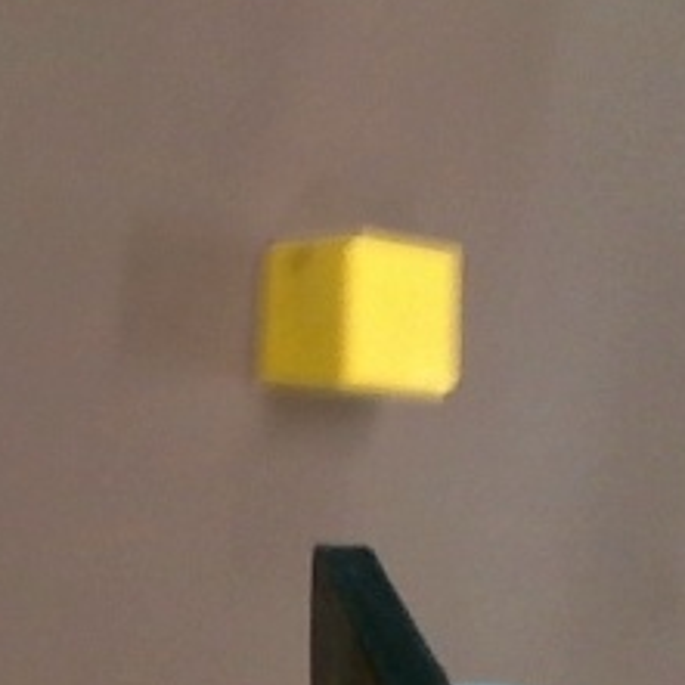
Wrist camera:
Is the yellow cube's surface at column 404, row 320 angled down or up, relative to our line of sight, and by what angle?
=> up by 3 degrees
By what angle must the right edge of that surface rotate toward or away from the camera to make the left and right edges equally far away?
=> turn it toward the camera by 44 degrees
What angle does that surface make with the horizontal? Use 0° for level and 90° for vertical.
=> 1 degree
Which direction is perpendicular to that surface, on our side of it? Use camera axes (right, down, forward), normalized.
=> x=0.66, y=-0.02, z=-0.75
